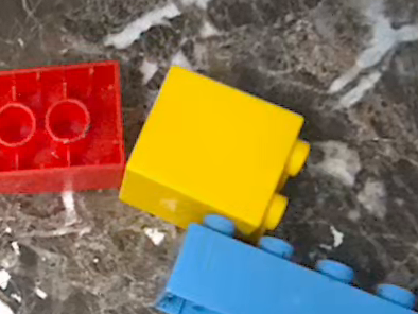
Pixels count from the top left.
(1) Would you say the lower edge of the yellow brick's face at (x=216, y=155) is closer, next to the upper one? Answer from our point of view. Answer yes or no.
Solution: Yes
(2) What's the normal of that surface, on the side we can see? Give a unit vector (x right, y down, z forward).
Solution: x=0.18, y=-0.29, z=-0.94
